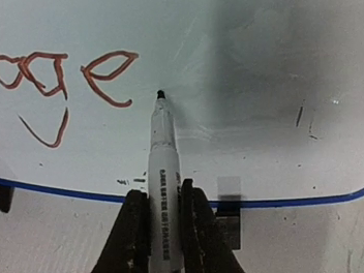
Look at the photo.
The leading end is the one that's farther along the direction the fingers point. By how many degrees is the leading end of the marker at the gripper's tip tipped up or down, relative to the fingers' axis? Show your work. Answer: Ends: upper (160, 91); lower (168, 272)
Axis, lower to upper (right, down, forward): x=-0.07, y=-0.62, z=0.78
Fingers: x=-0.05, y=-0.70, z=0.71
Result: Down by 6°
